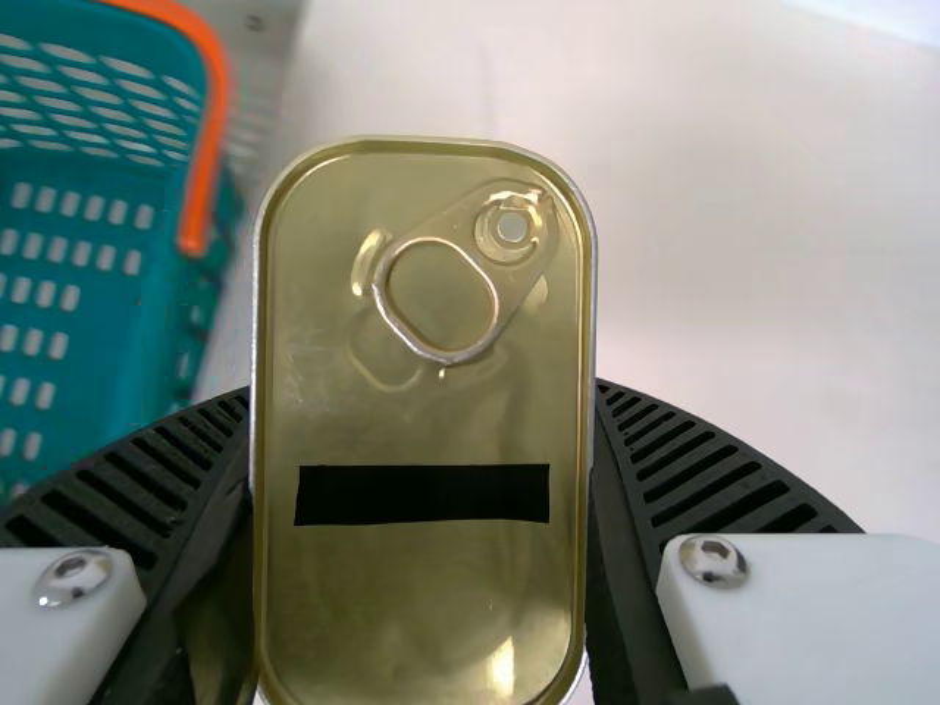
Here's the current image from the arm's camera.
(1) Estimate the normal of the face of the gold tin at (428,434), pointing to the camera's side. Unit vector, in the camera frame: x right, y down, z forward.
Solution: [0.09, -0.01, -1.00]
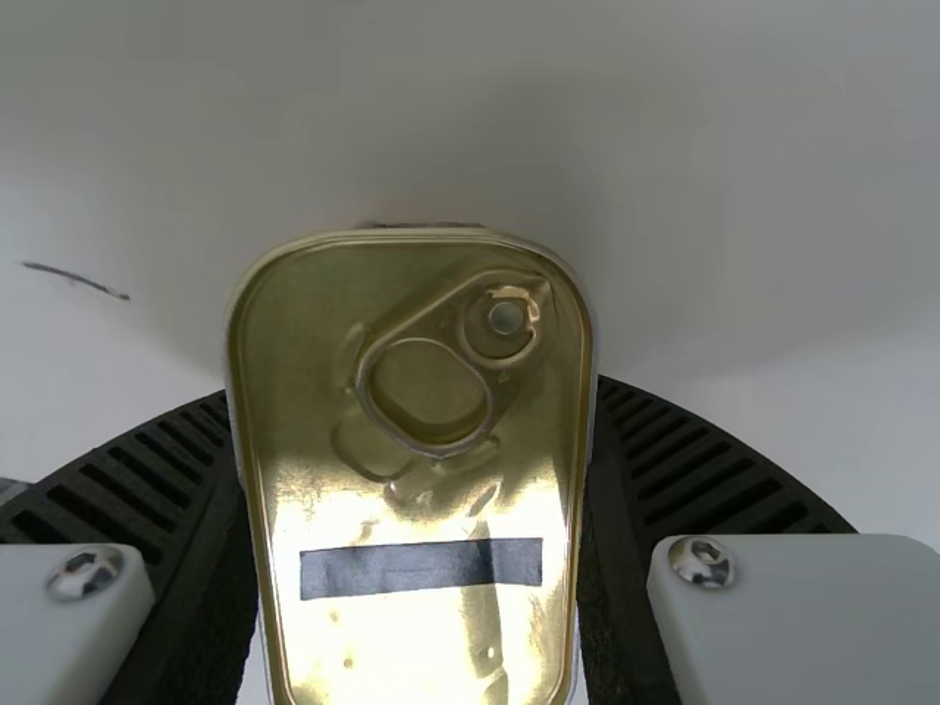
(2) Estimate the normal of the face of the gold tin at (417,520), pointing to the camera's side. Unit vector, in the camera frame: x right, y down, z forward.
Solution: [0.07, 0.20, -0.98]
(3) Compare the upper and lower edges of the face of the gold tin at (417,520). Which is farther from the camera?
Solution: Lower.
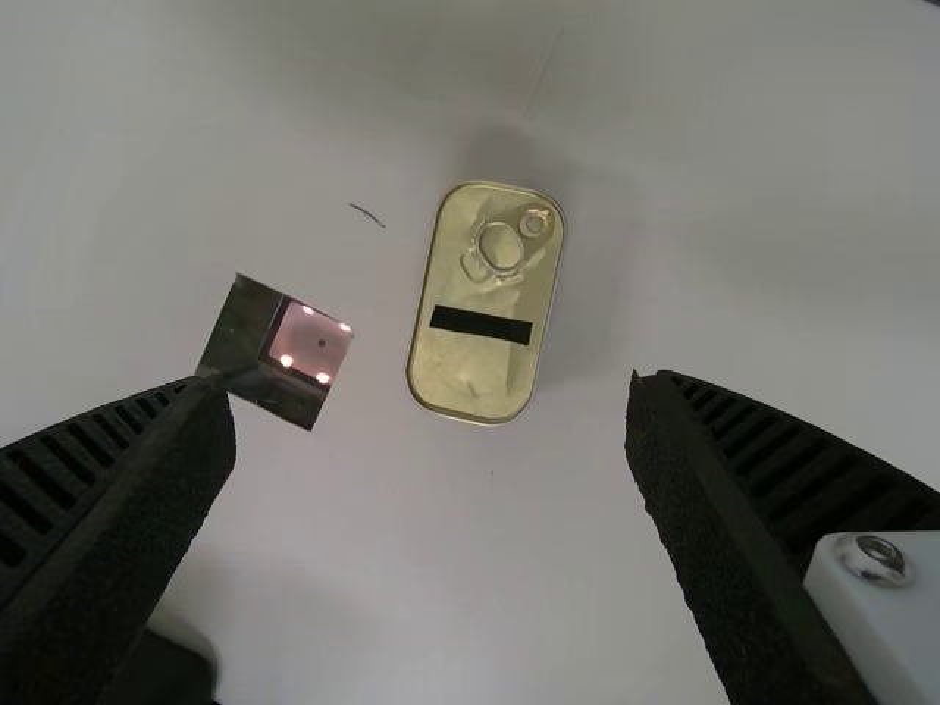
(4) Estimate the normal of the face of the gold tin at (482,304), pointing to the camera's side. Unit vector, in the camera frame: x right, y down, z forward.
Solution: [-0.07, 0.05, -1.00]
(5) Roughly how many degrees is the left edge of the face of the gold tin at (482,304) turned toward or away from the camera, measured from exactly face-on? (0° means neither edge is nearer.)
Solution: Away by 3°.
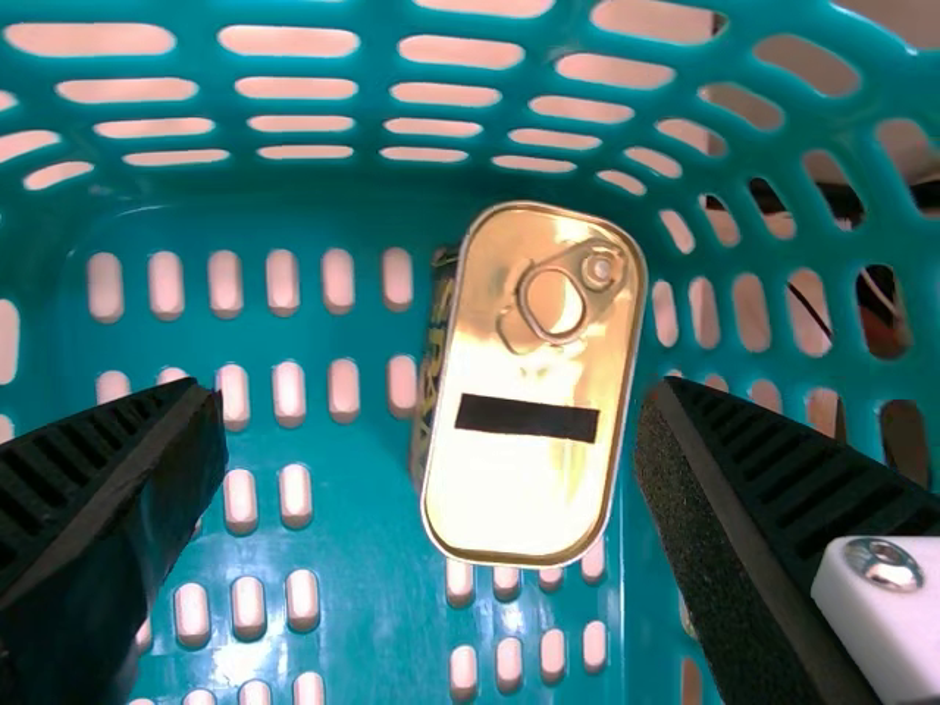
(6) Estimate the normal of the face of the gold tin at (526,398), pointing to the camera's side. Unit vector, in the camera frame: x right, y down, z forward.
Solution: [0.21, 0.08, -0.97]
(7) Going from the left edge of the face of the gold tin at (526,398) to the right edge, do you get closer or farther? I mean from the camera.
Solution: Farther.
